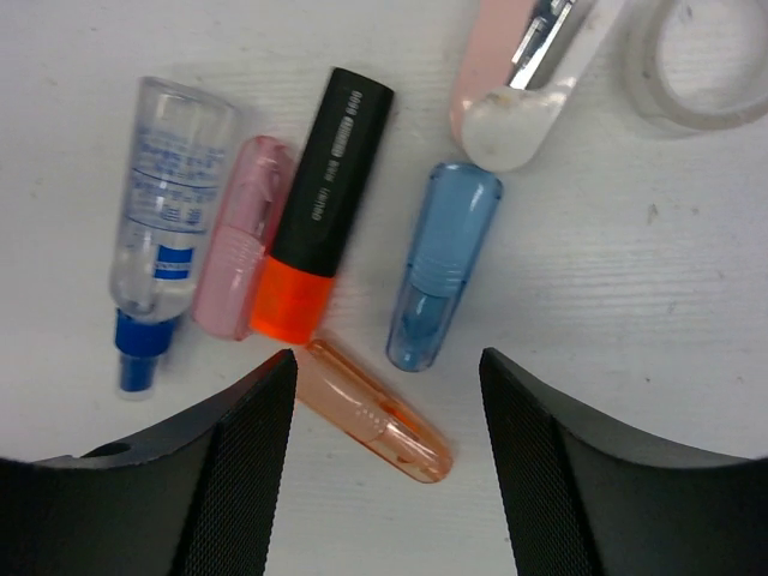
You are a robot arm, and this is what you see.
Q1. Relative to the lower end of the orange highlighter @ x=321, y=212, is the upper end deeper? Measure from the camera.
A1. no

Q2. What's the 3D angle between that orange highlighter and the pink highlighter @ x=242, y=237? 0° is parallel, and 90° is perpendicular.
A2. 3 degrees

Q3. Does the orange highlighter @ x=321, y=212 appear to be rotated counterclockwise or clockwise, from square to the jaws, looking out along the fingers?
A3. CW

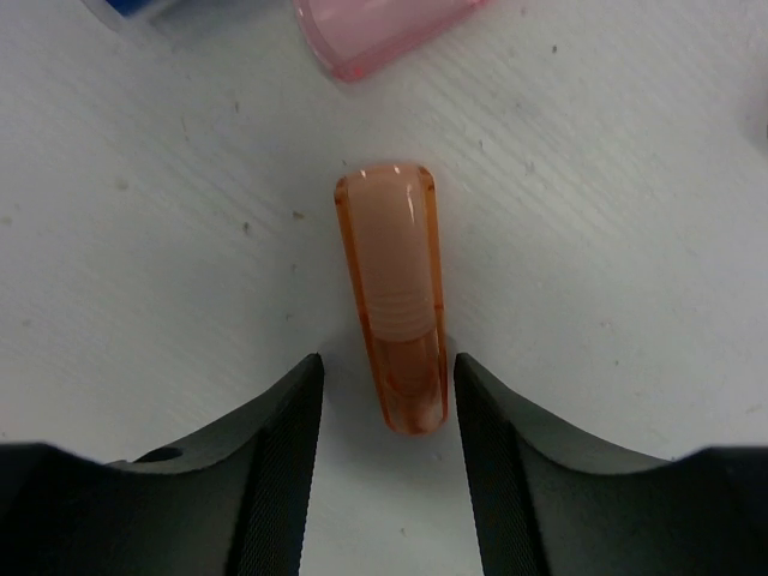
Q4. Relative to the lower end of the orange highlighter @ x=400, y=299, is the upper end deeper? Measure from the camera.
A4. no

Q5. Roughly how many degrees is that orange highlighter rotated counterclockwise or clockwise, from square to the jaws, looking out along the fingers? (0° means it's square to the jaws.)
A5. CCW by 8 degrees

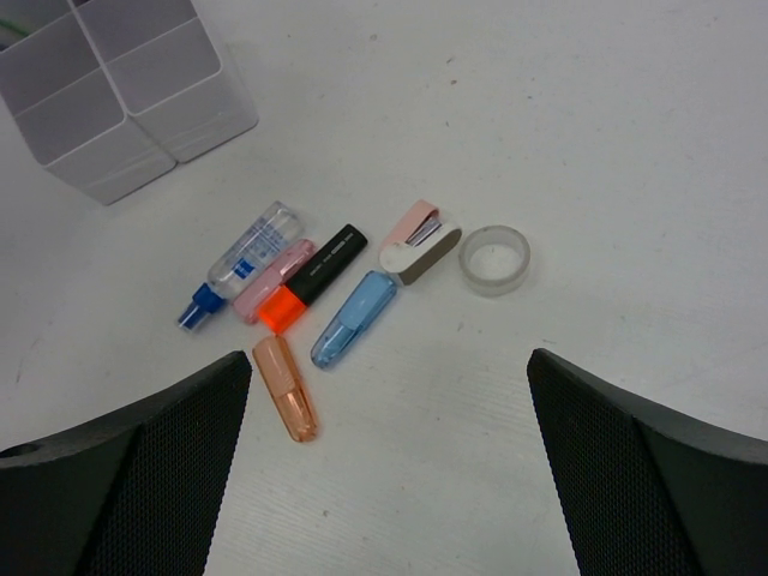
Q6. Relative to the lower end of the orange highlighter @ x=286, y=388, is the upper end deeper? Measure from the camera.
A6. yes

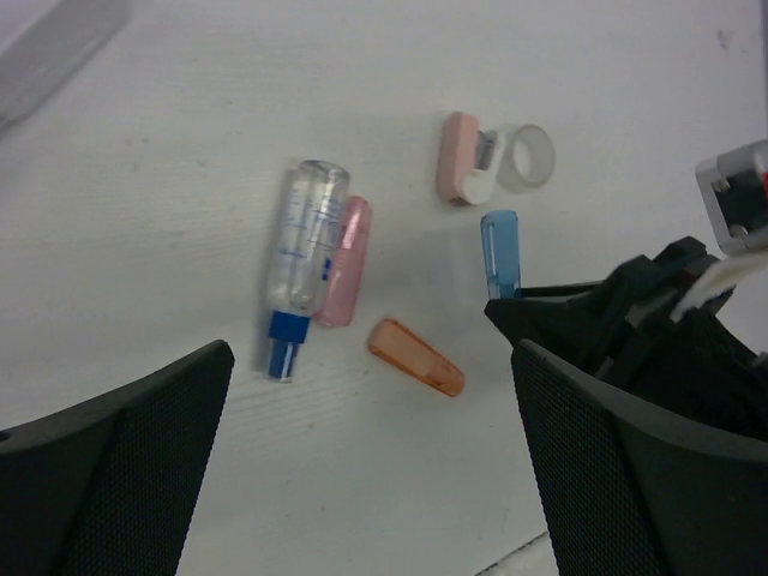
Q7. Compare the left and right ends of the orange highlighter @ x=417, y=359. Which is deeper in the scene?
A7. right

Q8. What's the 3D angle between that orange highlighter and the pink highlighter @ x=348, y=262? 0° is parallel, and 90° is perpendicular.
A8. 71 degrees

